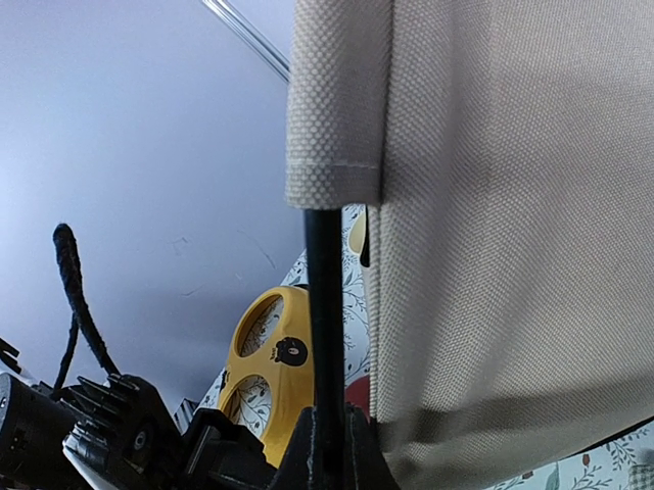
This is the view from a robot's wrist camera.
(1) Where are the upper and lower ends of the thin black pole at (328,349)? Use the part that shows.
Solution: (324,210) and (333,488)
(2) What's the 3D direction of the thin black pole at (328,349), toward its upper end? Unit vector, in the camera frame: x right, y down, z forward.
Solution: x=-0.03, y=-0.96, z=-0.27
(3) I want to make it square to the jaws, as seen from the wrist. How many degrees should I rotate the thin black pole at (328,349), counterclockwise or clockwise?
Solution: 0 deg
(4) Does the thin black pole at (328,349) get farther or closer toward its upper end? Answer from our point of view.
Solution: closer
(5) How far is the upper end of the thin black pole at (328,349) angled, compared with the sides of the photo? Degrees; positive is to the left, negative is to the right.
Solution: 2
